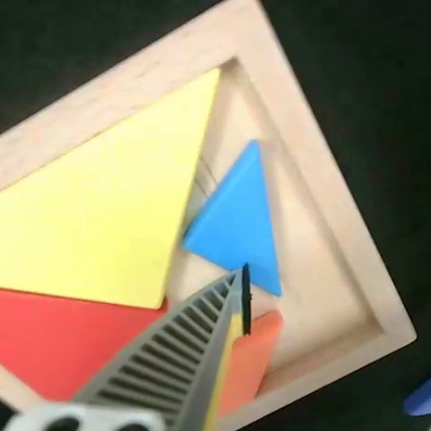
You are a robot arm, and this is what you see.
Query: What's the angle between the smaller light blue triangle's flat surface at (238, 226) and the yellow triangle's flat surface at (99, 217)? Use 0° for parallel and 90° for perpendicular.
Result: 3 degrees.
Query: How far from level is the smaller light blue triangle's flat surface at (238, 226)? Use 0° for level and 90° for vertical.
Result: 3 degrees.
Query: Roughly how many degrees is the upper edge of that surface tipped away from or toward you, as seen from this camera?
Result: 28 degrees toward.
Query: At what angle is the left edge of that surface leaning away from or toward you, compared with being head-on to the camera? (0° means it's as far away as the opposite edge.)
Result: 8 degrees toward.
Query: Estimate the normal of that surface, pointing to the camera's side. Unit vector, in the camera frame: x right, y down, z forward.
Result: x=0.07, y=0.44, z=-0.90
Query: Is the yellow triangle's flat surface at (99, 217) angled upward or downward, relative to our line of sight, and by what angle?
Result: 25 degrees down.
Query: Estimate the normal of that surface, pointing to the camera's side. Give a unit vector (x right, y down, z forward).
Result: x=0.05, y=0.40, z=-0.91
